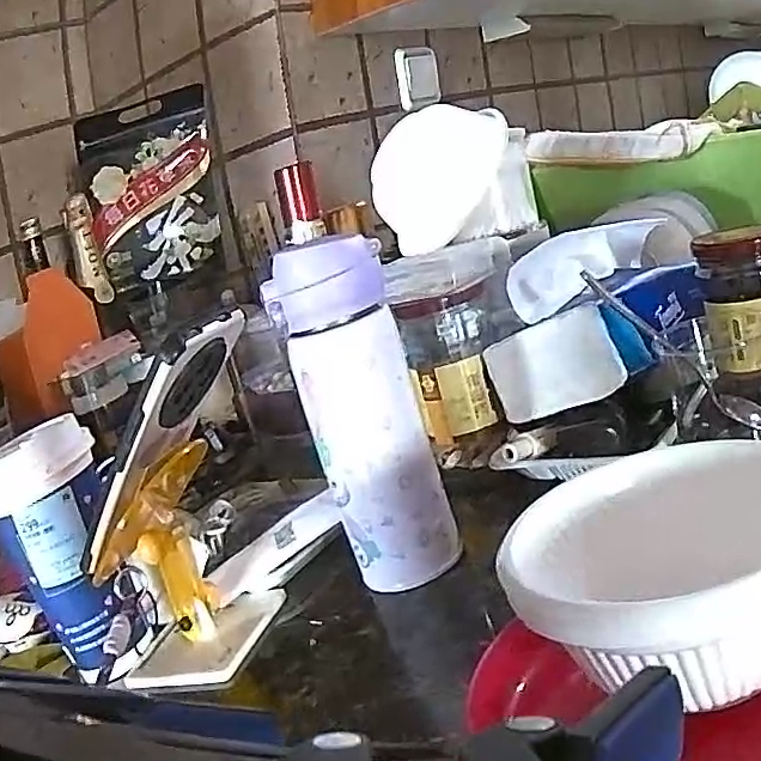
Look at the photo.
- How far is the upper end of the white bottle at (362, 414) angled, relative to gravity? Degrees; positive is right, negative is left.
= 0
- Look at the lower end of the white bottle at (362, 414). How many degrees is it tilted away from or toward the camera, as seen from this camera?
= Away by 13°.
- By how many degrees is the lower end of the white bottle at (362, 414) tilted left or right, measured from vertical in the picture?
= Right by 17°.
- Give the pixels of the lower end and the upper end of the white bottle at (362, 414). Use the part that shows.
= (420, 585) and (317, 240)
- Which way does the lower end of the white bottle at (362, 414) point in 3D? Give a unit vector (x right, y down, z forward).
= [0.29, 0.94, 0.20]
